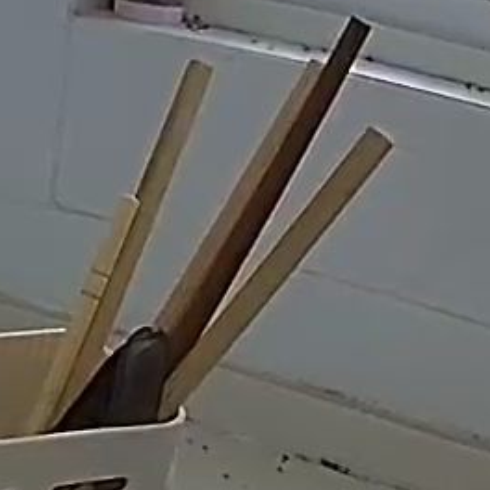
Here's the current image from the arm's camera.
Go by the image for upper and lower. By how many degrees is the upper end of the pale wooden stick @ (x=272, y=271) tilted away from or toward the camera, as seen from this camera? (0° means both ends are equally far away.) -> 15 deg toward
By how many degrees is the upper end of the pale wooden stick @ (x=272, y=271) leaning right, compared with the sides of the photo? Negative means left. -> 39
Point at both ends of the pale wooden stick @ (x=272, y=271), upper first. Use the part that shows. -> (x=382, y=134) and (x=160, y=408)
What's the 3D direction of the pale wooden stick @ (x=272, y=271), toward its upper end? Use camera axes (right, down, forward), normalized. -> x=0.61, y=-0.75, z=-0.25
